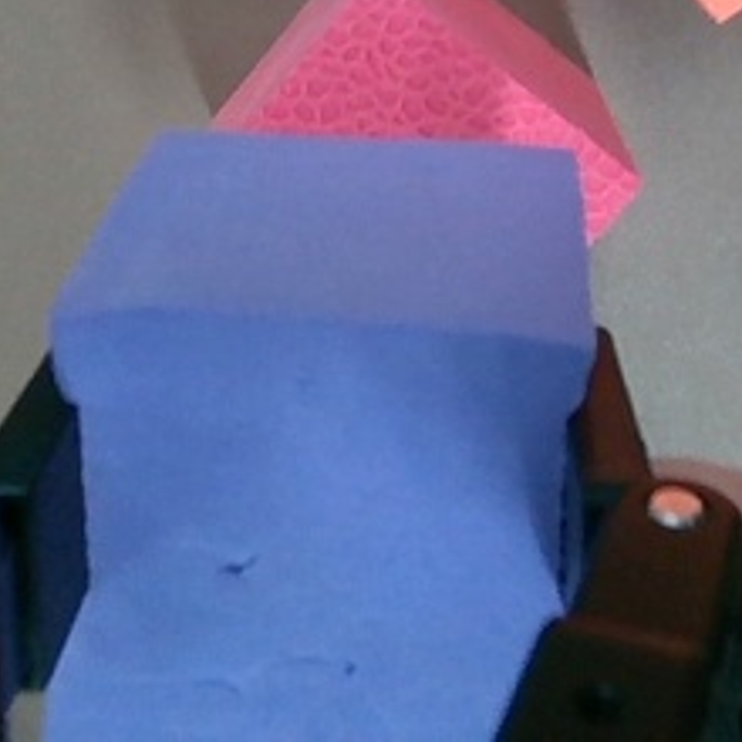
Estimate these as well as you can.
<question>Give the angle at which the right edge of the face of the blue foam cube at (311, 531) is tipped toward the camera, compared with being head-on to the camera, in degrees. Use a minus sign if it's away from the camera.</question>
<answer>7</answer>
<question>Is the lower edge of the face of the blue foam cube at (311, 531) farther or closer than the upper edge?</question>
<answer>Farther.</answer>
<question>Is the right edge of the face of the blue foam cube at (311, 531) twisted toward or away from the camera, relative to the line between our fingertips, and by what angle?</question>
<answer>2 degrees toward the camera.</answer>
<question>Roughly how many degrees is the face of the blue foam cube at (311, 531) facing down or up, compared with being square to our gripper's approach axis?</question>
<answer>5 degrees down.</answer>
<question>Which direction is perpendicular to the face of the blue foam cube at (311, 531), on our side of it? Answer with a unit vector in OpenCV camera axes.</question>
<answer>(-0.07, 0.46, -0.88)</answer>
